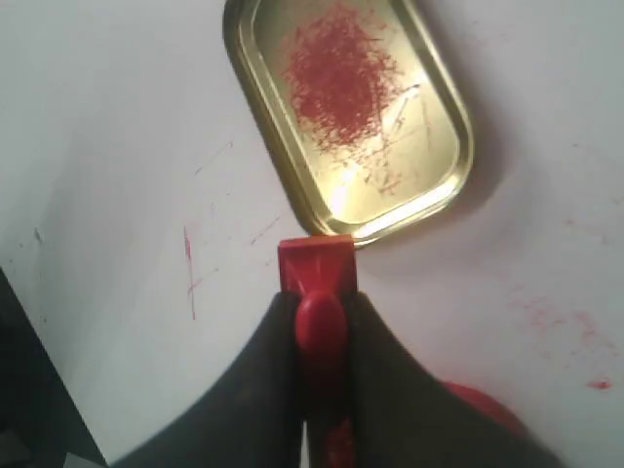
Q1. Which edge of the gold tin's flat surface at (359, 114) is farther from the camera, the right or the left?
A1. left

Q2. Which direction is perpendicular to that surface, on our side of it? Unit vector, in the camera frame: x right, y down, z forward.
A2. [-0.58, 0.08, -0.81]

